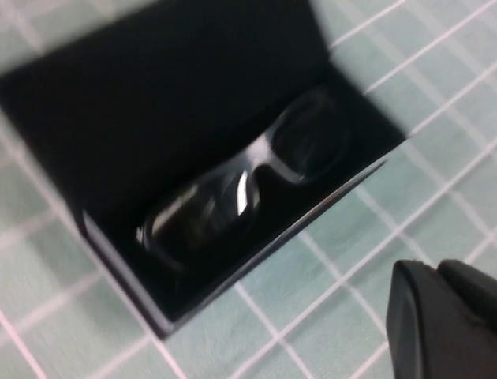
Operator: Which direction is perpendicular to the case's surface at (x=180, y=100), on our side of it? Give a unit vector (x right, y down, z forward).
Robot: [0.48, 0.04, -0.87]
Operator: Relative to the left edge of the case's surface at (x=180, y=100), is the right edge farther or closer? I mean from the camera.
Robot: Farther.
